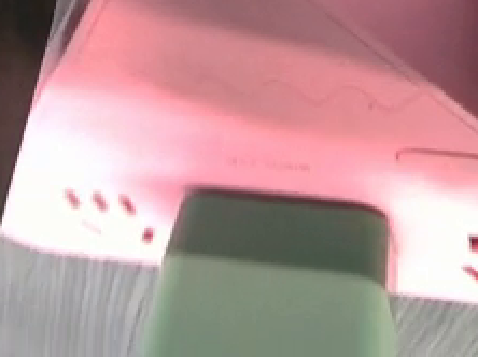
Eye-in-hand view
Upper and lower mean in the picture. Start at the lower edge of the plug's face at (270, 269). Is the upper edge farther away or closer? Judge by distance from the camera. Farther away.
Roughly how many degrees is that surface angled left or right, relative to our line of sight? Left by 6 degrees.
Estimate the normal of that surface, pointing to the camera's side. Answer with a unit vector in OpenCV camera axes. x=-0.12, y=-0.38, z=-0.92
